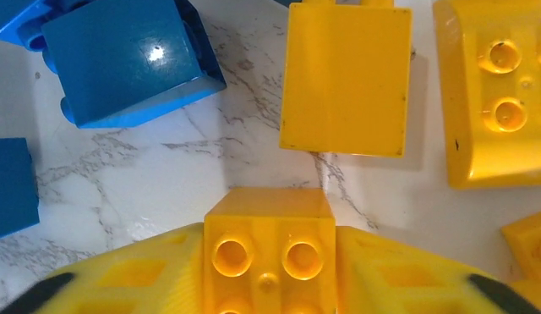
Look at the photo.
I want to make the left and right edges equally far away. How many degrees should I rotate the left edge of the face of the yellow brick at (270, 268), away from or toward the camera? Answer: turn it 4° toward the camera
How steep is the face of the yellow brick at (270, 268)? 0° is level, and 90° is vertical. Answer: 3°
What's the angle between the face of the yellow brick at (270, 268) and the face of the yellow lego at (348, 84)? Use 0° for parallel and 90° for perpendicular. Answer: 2°
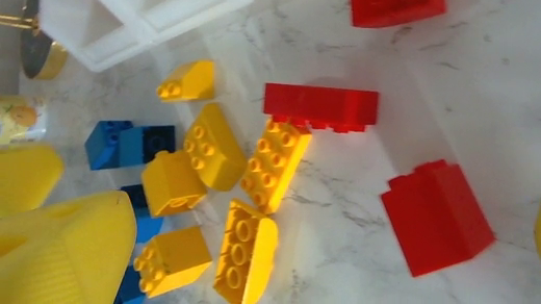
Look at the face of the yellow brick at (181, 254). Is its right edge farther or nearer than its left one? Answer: farther
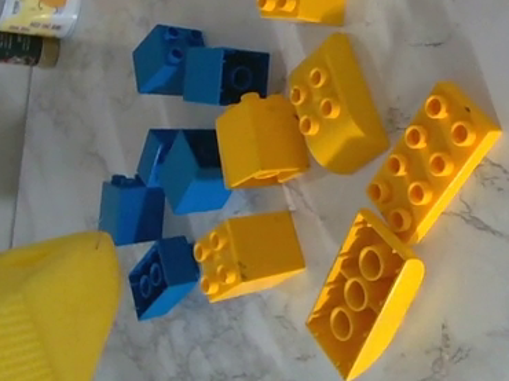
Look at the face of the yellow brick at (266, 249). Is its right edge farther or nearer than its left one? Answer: farther
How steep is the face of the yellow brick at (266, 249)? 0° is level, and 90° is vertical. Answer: 90°
